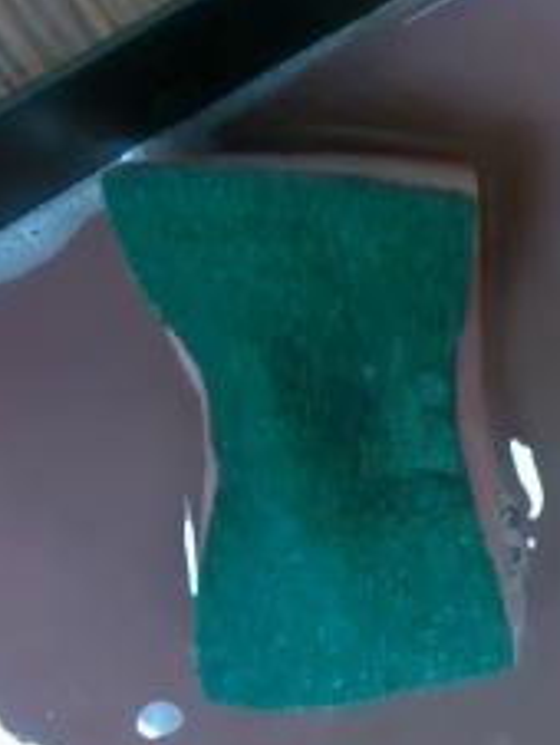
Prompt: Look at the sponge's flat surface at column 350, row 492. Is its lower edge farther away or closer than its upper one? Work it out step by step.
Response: Normal (right, down, forward): (-0.01, 0.13, -0.99)
Result: farther away

